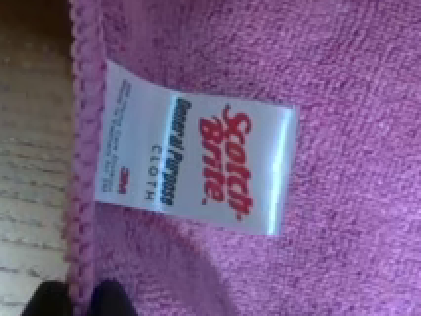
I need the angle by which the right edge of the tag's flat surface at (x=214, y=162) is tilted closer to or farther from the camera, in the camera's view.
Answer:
farther by 25°
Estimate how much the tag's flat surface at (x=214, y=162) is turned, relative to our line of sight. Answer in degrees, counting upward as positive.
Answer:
-15
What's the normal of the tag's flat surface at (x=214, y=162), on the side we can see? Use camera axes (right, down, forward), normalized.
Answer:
[0.40, 0.23, -0.89]
